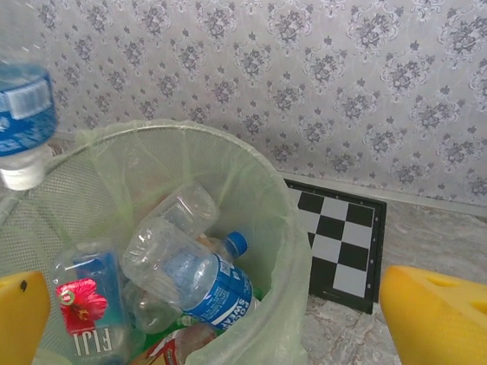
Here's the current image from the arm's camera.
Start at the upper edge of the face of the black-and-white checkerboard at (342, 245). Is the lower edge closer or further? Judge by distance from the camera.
closer
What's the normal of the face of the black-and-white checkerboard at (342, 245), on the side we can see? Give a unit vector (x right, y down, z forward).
(-0.04, -0.66, -0.75)
